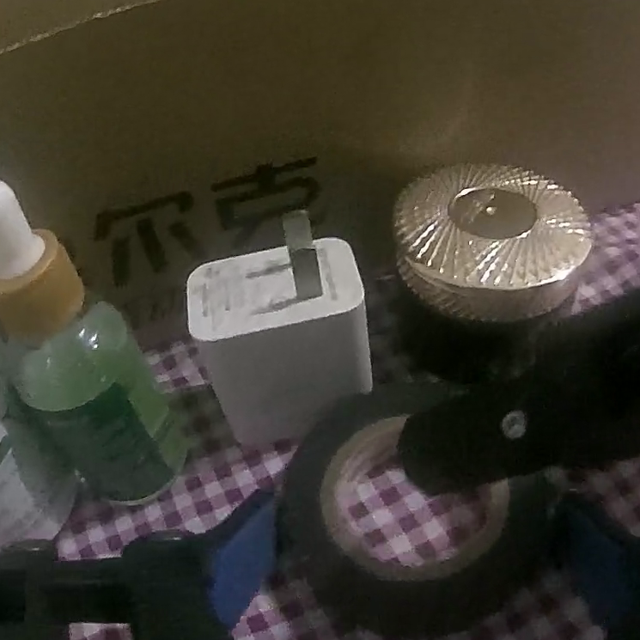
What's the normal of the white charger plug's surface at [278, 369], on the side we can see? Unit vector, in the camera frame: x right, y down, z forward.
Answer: x=0.22, y=0.70, z=-0.68
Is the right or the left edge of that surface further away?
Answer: Right
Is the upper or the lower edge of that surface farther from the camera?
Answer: Lower
